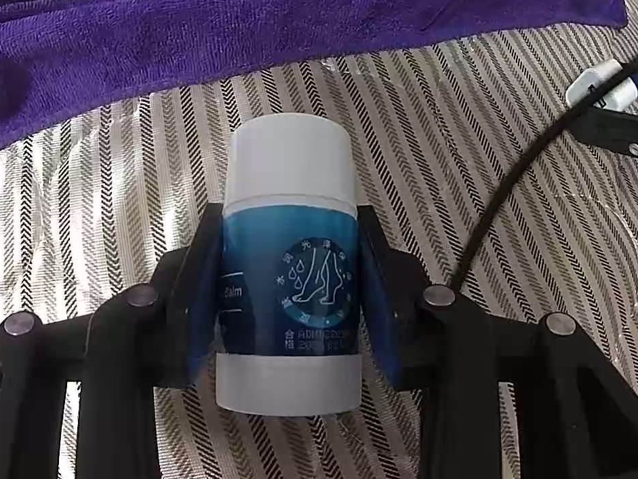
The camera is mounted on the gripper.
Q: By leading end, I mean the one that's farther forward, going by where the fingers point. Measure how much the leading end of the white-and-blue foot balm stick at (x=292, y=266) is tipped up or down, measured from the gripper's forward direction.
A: 49° up
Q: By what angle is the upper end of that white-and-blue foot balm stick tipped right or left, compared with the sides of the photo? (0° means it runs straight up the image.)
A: 3° left
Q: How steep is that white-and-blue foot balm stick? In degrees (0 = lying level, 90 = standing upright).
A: 8°
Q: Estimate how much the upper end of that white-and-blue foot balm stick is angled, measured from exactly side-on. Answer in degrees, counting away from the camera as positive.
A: 5
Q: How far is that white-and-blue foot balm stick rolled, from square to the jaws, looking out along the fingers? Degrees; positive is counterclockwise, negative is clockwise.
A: 4
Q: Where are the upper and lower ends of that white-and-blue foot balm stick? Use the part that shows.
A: (x=284, y=114) and (x=299, y=416)
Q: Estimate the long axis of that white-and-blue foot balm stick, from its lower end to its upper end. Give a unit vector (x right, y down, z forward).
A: x=-0.07, y=-0.99, z=0.13
